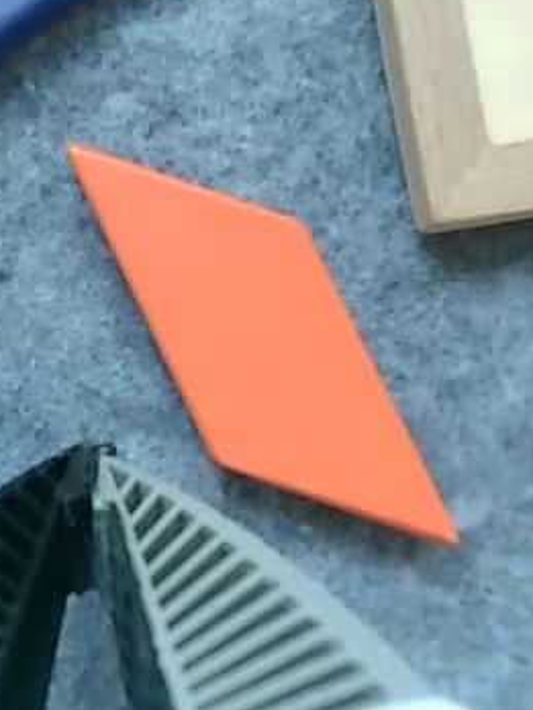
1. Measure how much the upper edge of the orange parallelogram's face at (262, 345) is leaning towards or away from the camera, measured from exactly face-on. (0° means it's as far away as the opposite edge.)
2 degrees away.
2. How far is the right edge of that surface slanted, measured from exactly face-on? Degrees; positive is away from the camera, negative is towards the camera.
5
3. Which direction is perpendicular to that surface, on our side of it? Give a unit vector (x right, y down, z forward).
x=0.10, y=-0.03, z=-1.00
